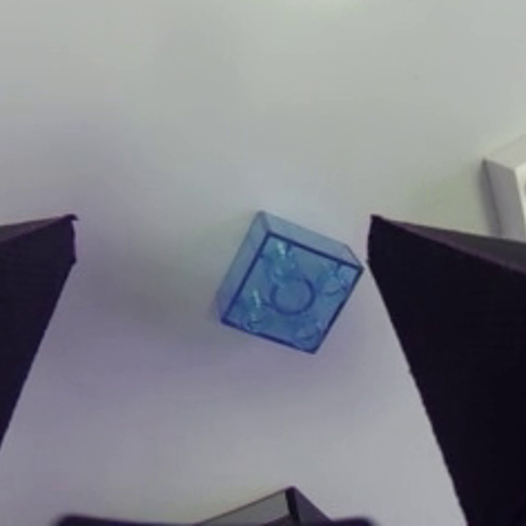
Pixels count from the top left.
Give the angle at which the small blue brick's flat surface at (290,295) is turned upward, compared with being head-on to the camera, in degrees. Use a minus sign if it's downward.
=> -20
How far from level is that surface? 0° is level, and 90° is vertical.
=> 7°
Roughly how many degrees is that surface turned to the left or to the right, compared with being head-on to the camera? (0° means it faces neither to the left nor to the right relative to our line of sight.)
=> Right by 11°
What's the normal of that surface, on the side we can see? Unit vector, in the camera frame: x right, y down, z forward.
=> x=0.12, y=0.28, z=-0.95
